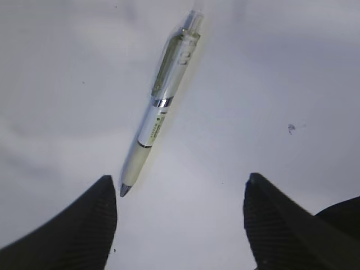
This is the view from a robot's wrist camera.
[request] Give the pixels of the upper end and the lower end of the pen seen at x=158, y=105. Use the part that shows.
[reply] x=195, y=10 and x=123, y=197
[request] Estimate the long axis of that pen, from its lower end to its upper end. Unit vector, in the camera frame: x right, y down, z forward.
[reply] (0.37, -0.82, -0.45)
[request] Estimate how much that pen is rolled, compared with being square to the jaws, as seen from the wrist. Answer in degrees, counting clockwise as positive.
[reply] 21
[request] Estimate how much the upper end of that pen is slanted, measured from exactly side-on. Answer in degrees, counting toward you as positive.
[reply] 26
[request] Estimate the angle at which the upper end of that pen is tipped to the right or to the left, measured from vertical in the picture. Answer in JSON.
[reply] {"direction": "right", "degrees": 21}
